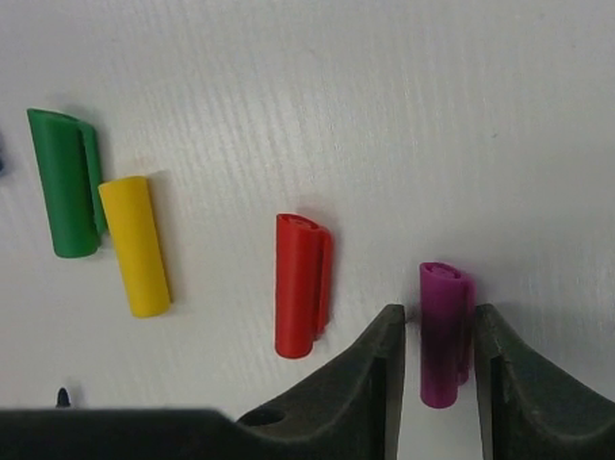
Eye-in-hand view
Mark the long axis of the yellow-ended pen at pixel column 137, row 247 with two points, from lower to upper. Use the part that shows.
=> column 153, row 315 and column 120, row 177
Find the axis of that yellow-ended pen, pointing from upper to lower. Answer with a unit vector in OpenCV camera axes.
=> x=0.13, y=0.96, z=0.23
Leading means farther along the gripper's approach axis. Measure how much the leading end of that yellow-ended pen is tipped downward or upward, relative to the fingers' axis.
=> 57° upward
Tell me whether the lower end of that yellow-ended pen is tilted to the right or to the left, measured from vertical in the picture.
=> to the right
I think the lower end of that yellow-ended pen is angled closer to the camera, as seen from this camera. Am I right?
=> nope
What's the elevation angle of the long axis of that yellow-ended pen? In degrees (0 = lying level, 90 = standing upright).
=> 1°
